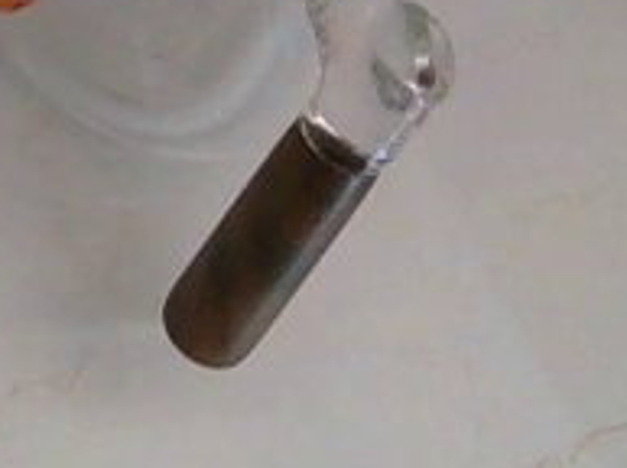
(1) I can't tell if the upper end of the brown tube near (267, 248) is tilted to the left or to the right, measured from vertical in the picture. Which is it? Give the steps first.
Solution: Ends: upper (342, 141); lower (189, 357)
Result: right
